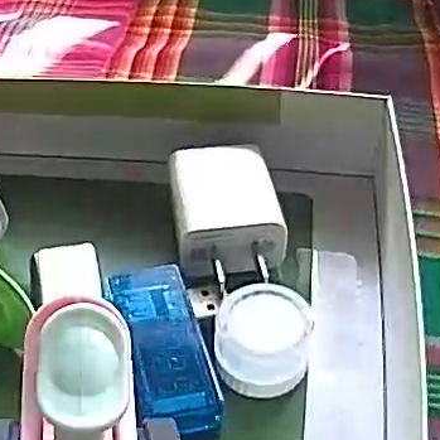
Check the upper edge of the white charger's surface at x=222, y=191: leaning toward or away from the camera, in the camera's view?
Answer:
away
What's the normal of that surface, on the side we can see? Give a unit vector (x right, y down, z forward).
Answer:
x=0.04, y=-0.72, z=-0.69
